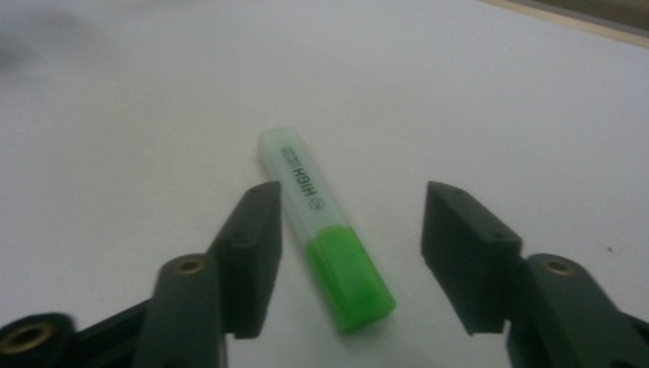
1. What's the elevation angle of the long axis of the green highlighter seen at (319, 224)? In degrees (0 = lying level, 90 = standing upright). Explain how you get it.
Ends: upper (273, 128); lower (367, 326)
Axis, lower to upper (right, down, forward): (-0.37, -0.68, 0.64)
Up: (0.03, -0.66, -0.75)
Result: 3 deg
